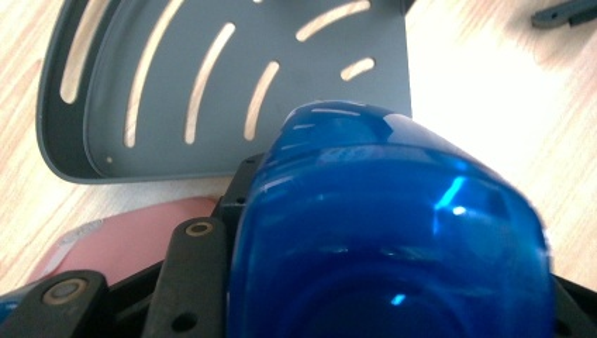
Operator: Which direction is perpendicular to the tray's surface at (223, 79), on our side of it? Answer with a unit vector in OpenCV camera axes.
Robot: x=0.02, y=-0.01, z=-1.00
